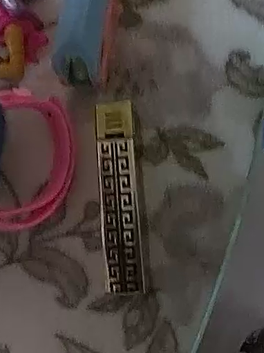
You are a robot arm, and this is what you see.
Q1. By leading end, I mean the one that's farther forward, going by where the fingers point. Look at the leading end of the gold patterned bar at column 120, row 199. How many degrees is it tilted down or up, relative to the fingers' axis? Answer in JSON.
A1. {"direction": "up", "degrees": 44}

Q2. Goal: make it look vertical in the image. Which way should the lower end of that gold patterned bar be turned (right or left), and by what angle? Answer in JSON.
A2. {"turn": "left", "degrees": 5}

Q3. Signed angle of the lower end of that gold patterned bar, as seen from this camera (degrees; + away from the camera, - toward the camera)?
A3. -3

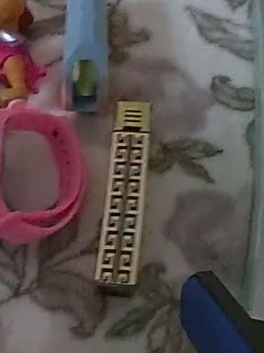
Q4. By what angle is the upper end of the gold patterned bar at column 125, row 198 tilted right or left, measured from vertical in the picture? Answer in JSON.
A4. {"direction": "right", "degrees": 5}

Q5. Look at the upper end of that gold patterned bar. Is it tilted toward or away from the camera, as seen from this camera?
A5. Away.

